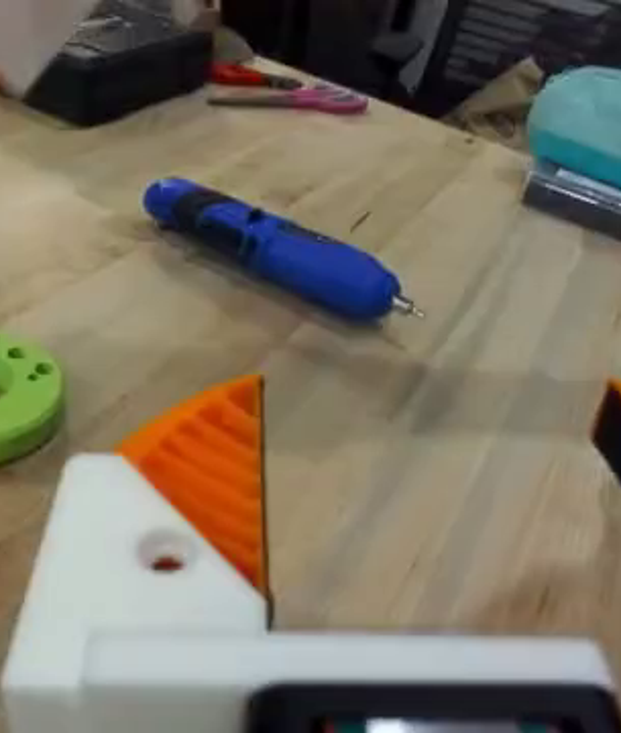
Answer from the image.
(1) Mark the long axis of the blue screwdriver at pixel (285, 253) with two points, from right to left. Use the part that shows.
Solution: (421, 318) and (147, 188)
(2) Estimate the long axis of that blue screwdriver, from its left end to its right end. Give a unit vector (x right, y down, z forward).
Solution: [0.85, 0.45, -0.28]
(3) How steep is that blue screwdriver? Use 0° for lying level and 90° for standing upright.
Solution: 1 degree
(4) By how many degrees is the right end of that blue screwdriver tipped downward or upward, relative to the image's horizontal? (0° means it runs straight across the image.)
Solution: 25 degrees down
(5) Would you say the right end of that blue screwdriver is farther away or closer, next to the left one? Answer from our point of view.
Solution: Closer
